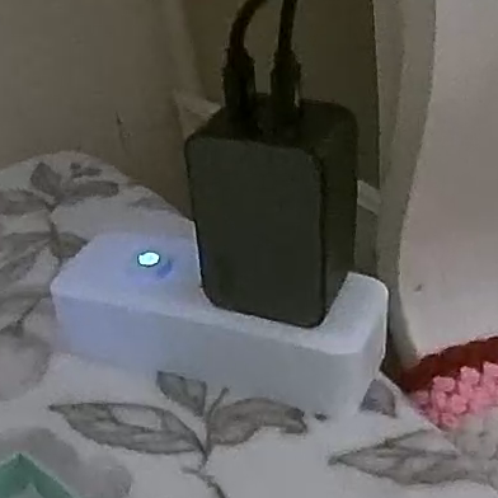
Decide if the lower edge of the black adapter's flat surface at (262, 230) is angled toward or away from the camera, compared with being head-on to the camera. away
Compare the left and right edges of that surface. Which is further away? left
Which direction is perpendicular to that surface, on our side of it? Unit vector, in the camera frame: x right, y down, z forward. (-0.33, 0.53, -0.78)
